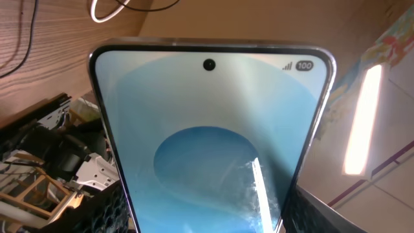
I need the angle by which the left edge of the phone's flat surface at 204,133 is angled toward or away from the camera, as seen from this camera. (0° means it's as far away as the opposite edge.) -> 2 deg away from the camera
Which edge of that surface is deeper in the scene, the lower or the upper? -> The lower edge
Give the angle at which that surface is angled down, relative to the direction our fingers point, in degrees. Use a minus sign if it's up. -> 2
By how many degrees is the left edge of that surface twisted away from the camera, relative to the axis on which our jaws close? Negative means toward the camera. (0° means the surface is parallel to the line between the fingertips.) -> 1
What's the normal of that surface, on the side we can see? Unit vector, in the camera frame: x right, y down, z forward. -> x=-0.02, y=0.47, z=-0.88
